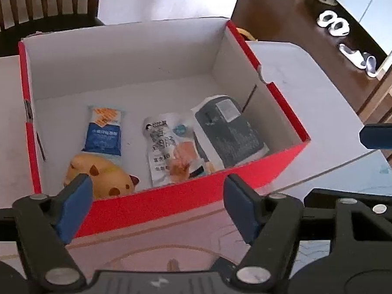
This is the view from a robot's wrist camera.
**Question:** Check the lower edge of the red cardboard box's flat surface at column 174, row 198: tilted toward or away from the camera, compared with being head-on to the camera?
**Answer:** Away from the camera

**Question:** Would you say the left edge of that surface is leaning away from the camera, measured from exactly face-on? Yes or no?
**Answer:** No

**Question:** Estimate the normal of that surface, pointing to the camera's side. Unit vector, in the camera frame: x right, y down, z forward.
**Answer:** (0.36, 0.85, -0.38)

